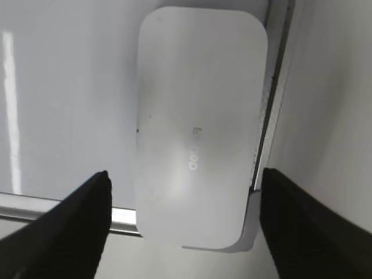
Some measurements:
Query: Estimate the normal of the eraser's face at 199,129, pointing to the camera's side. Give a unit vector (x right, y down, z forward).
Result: [-0.05, 0.30, -0.95]
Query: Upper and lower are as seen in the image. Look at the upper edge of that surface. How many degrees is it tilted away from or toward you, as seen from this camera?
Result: toward by 15 degrees
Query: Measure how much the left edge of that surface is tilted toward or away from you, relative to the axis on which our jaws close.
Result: away by 4 degrees
